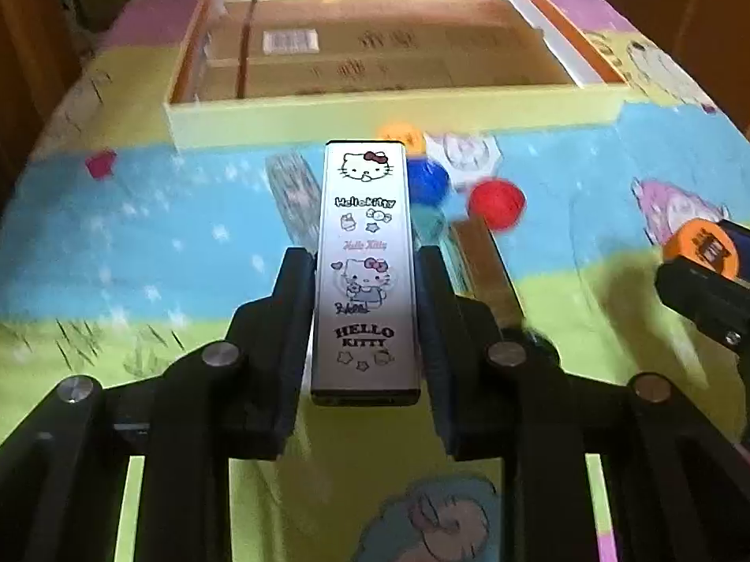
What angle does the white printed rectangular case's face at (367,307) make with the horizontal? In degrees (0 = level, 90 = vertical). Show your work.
Normal (right, down, forward): (0.02, -0.44, -0.90)
Up: (0.06, -0.54, -0.84)
Result: 7°.

